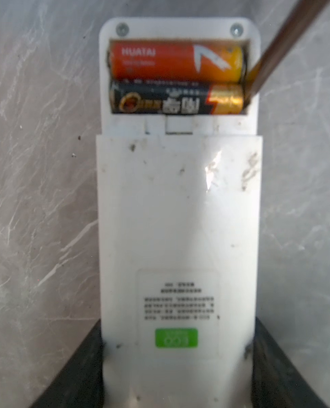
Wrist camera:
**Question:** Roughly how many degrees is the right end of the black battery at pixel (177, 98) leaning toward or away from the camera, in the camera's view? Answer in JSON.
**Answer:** {"direction": "toward", "degrees": 2}

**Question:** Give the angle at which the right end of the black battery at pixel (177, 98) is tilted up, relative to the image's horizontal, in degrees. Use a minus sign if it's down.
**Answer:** -1

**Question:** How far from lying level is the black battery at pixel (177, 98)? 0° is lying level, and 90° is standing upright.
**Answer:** 25°

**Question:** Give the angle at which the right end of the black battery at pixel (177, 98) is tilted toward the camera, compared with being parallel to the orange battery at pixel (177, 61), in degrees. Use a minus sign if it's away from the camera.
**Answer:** 1

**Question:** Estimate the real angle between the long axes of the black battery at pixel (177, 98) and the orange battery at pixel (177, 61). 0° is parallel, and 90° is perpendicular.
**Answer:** 1°

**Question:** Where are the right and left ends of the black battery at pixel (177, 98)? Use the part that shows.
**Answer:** (243, 100) and (110, 97)

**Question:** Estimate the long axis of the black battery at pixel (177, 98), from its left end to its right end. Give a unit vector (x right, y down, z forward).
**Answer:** x=1.00, y=0.02, z=-0.08

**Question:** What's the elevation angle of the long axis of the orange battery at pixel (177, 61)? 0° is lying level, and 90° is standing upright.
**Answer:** 26°

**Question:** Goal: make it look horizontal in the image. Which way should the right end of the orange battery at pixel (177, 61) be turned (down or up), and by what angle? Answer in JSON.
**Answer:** {"turn": "up", "degrees": 2}

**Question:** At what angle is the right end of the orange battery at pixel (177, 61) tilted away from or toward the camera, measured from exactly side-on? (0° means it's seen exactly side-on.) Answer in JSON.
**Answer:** {"direction": "toward", "degrees": 1}

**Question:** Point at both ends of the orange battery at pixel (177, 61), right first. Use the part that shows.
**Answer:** (245, 63) and (108, 59)

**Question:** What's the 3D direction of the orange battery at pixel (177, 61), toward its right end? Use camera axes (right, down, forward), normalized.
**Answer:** x=1.00, y=0.03, z=-0.06

